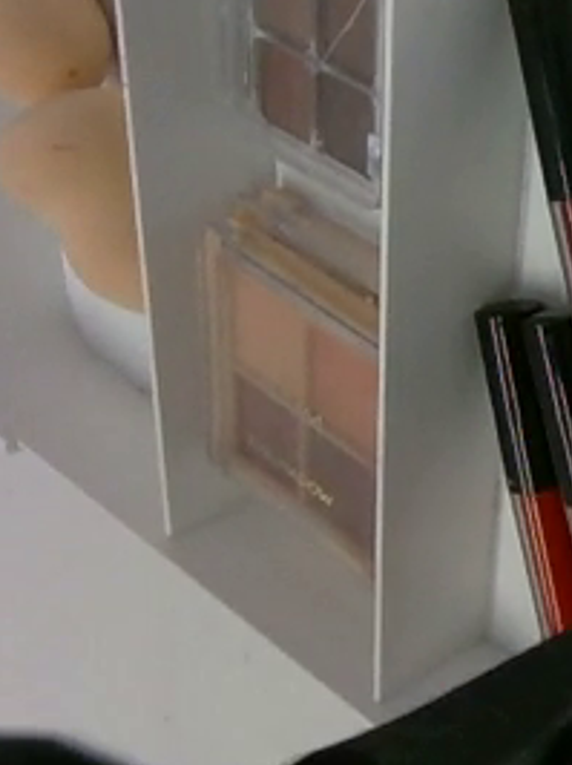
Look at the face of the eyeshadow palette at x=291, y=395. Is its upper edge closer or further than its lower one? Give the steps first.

Normal (right, down, forward): (-0.82, 0.30, -0.49)
Result: Closer.

